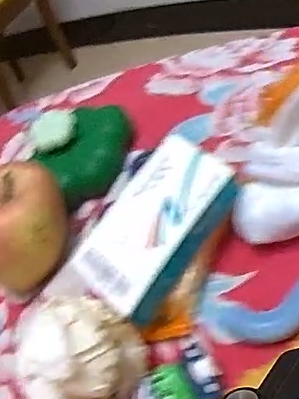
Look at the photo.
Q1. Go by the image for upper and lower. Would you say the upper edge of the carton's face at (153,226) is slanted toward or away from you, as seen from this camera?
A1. away

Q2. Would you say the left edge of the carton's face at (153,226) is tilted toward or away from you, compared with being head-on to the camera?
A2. away

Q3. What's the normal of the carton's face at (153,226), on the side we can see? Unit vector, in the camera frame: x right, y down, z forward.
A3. (-0.42, -0.51, -0.75)

